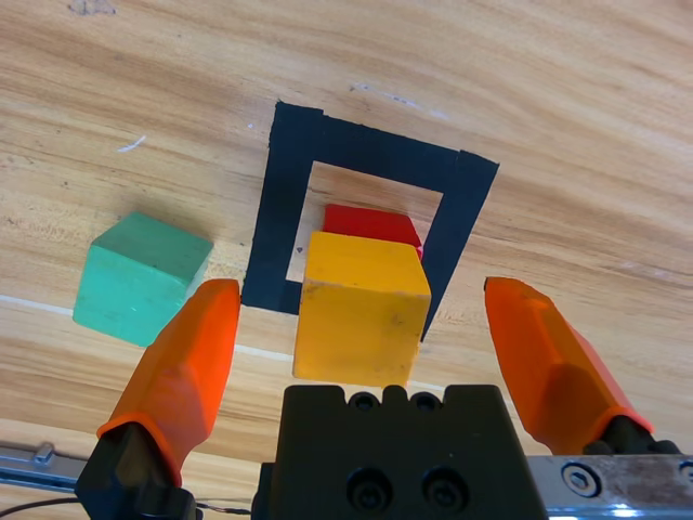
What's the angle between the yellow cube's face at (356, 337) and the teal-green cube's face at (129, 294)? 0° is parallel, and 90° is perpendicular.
1°
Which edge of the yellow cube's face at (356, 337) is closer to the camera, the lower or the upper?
the upper edge
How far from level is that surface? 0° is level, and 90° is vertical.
2°
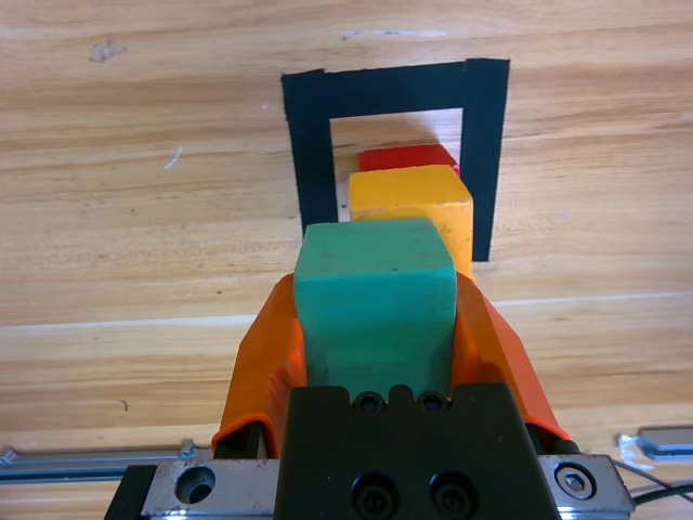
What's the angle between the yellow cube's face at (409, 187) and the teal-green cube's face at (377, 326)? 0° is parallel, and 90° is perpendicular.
82°
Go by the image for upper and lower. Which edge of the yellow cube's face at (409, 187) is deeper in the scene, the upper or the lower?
the upper edge
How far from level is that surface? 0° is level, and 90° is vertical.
87°
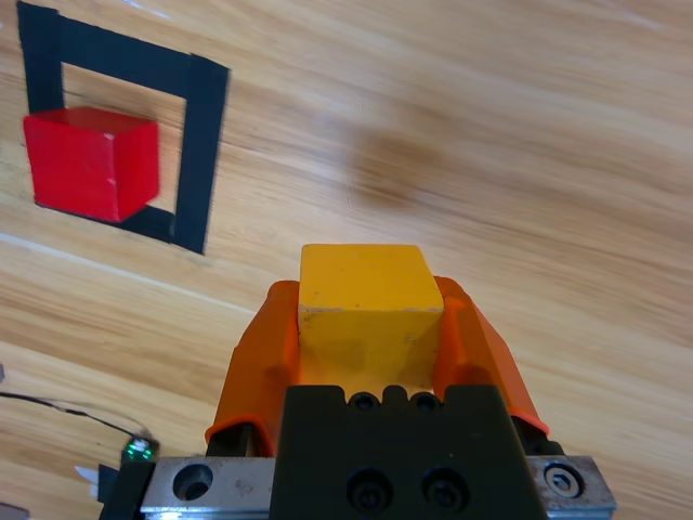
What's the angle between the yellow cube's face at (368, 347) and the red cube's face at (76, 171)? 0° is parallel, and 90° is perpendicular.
10°
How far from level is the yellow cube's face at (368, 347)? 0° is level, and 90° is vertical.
9°
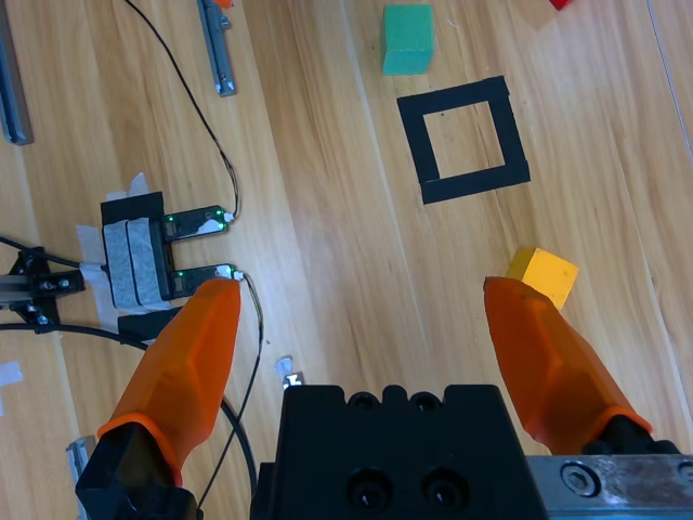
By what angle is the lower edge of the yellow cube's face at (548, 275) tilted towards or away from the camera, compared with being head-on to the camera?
towards the camera by 2°
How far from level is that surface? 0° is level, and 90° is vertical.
0°
